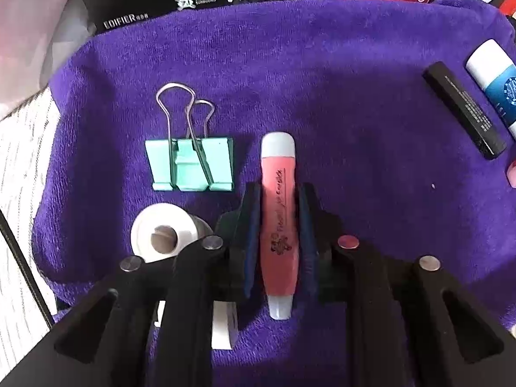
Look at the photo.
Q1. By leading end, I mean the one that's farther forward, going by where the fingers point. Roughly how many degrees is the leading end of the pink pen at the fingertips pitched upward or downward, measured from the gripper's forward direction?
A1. upward by 48 degrees

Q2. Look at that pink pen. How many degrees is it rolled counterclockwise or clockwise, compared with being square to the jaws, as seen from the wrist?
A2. counterclockwise by 2 degrees

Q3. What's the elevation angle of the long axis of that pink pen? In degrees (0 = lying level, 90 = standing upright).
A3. 2 degrees

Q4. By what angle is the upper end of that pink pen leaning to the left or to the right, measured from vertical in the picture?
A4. to the left by 1 degree

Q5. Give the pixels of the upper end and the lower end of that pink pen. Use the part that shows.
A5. (276, 132) and (281, 319)

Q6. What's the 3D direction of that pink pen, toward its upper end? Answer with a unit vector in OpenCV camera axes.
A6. [0.00, -0.98, 0.20]

